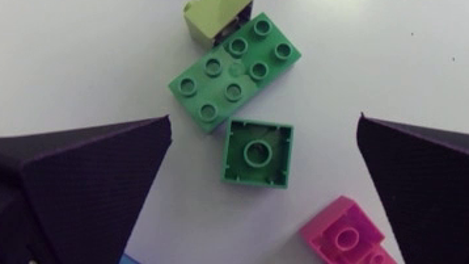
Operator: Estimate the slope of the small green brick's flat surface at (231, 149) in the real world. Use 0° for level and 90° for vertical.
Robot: 0°.
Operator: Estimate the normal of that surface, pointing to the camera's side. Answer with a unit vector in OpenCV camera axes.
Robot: [0.01, -0.01, -1.00]
